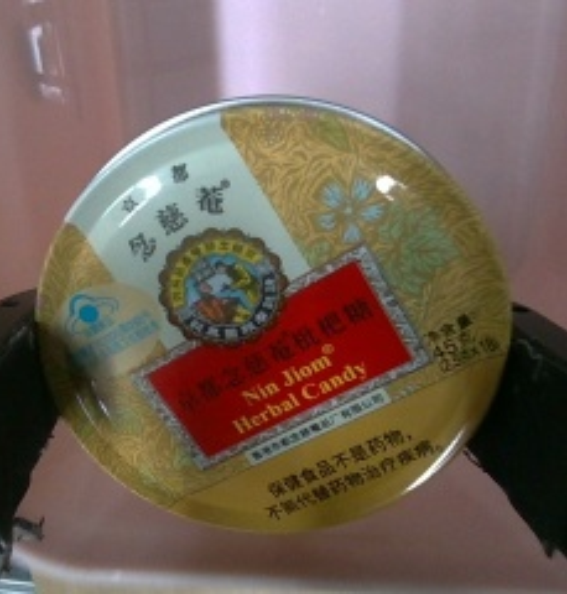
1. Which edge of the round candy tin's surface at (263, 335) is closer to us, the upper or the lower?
upper
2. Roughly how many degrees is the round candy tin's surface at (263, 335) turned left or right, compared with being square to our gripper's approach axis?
5° left
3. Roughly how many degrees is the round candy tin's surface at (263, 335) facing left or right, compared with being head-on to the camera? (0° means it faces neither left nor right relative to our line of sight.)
1° right
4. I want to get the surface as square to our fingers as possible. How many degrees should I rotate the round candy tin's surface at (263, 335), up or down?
turn it 1° down
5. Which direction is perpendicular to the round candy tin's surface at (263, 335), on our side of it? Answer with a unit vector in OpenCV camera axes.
(0.06, 0.29, -0.96)
